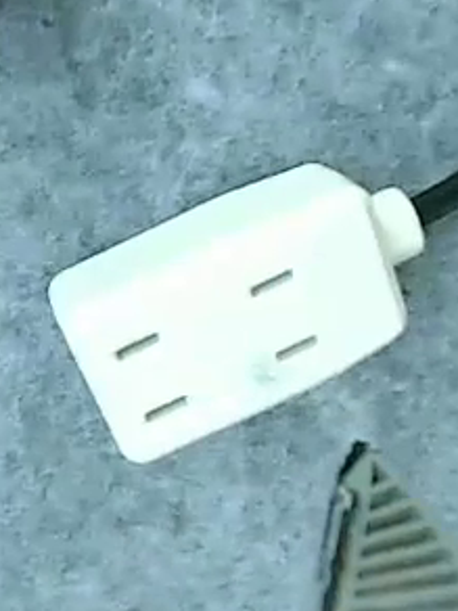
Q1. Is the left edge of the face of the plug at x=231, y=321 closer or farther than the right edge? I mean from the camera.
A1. closer

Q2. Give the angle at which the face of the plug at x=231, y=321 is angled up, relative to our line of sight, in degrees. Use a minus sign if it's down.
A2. -22

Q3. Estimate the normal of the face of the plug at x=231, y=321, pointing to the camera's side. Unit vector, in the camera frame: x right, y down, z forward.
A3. x=0.25, y=0.35, z=-0.90

